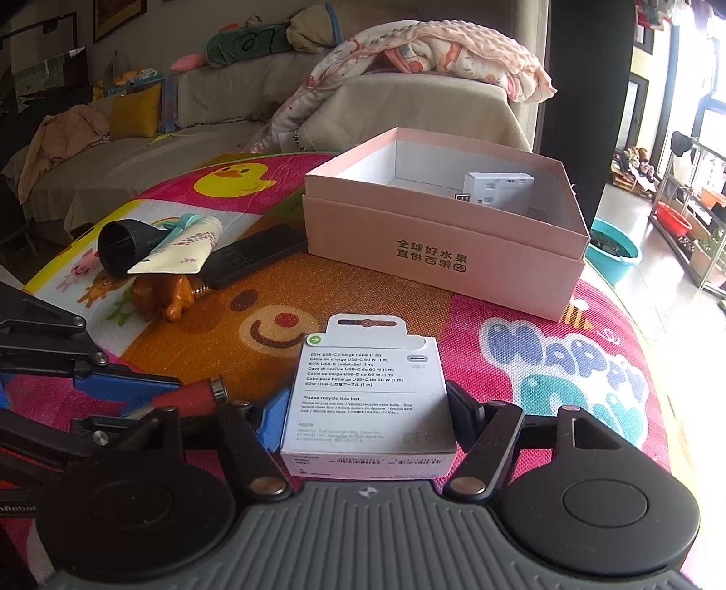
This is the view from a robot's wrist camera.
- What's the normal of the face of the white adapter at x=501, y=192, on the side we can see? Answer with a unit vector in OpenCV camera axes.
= x=0.25, y=0.58, z=-0.77
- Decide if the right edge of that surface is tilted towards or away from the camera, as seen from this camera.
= away from the camera
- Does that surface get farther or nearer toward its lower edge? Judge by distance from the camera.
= farther
